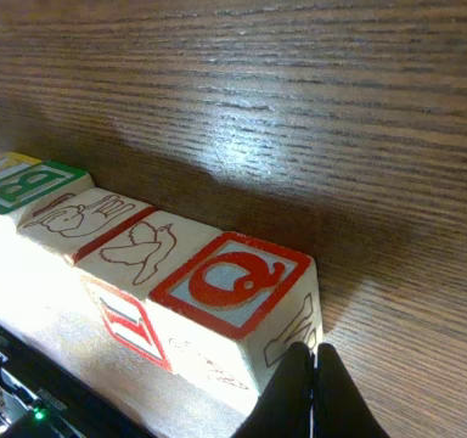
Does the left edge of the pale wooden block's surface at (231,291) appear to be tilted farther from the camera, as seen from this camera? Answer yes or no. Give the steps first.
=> Normal (right, down, forward): x=-0.18, y=-0.80, z=-0.56
Result: yes
